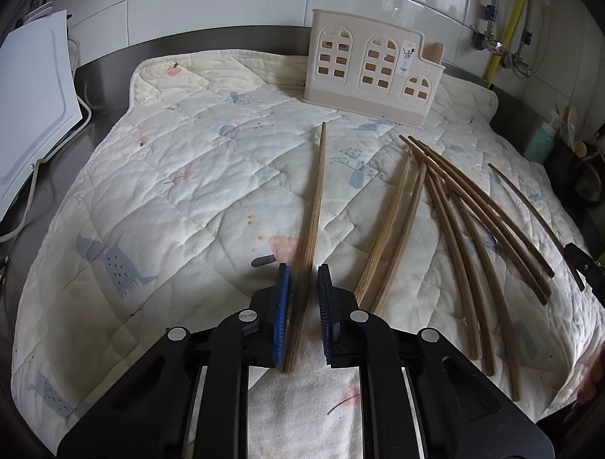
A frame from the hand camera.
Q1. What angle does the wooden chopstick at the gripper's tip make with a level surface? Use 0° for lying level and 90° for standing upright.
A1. 1°.

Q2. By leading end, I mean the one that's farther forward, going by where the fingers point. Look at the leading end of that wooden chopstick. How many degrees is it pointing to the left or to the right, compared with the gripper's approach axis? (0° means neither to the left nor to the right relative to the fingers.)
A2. Right by 10°.

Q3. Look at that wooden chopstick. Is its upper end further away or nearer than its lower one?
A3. Further away.

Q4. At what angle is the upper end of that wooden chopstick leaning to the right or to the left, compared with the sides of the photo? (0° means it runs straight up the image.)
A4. Right by 9°.

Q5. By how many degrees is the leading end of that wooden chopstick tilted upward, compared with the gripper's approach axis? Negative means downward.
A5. 32

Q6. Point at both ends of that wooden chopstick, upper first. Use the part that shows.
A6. (327, 122) and (288, 373)

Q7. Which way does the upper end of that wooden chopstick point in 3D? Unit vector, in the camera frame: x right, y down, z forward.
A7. [0.15, -0.77, 0.62]

